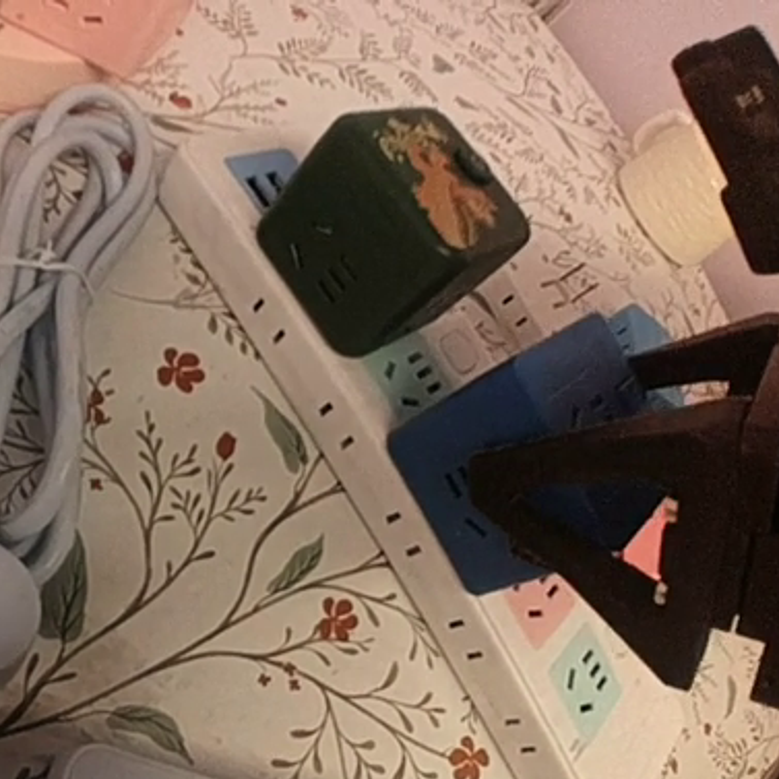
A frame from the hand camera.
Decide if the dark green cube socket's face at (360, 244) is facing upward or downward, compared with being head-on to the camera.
Down.
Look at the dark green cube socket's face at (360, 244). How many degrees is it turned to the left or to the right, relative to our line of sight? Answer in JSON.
{"direction": "left", "degrees": 38}
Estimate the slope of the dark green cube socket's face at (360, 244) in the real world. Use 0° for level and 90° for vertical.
89 deg.
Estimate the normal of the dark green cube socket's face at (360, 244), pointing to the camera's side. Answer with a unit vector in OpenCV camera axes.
[-0.58, 0.33, -0.75]
